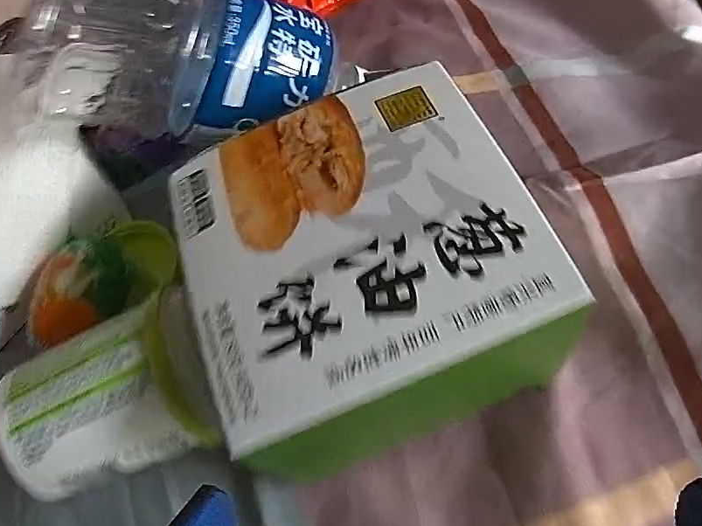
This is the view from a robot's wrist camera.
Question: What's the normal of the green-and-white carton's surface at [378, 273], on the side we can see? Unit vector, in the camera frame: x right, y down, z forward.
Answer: x=-0.21, y=-0.46, z=-0.86

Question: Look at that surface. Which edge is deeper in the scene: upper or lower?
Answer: upper

